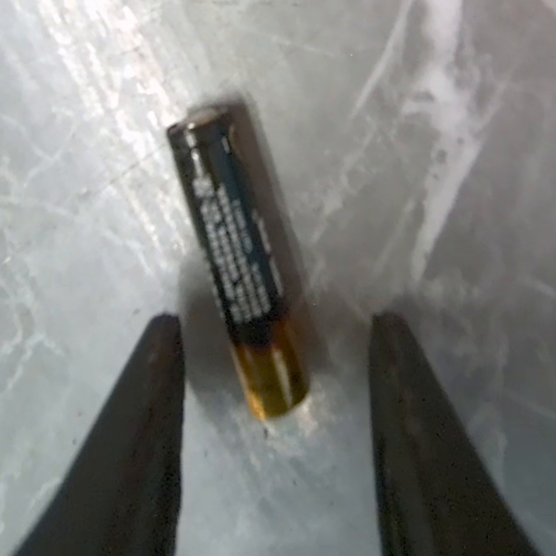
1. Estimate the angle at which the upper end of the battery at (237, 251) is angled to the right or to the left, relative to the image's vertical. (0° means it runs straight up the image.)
16° left
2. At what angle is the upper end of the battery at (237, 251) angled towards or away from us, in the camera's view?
24° towards
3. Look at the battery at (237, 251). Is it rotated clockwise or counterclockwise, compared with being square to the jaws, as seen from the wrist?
CCW
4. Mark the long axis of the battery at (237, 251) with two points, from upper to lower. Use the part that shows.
(197, 110) and (283, 413)
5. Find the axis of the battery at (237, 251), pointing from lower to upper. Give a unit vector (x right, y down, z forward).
x=-0.28, y=-0.86, z=-0.44
